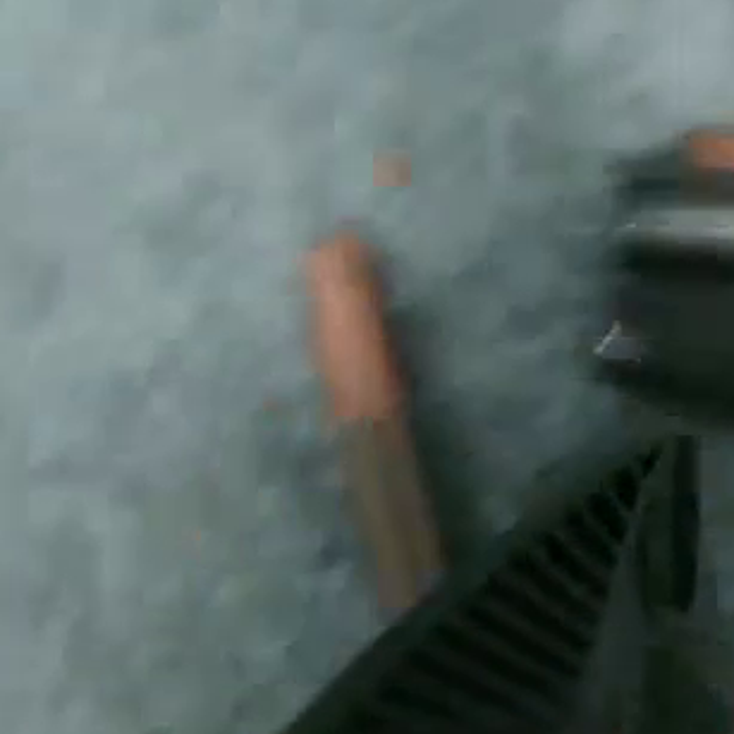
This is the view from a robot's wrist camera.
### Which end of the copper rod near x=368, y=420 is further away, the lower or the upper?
upper

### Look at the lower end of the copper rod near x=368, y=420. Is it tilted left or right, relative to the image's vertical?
right

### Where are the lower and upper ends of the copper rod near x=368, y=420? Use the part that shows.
x=413, y=606 and x=324, y=236

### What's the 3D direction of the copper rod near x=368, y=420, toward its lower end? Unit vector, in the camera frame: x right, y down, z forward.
[0.22, 0.89, -0.40]

